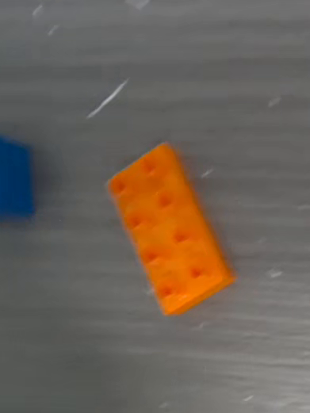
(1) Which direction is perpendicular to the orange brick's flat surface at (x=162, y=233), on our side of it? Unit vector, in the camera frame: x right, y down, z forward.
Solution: x=-0.55, y=-0.18, z=-0.82
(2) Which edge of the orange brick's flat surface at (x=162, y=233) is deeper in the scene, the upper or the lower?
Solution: The upper edge.
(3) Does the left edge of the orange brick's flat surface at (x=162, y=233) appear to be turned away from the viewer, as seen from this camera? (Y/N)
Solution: Y
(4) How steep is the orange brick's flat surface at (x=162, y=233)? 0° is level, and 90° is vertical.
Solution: 5°.
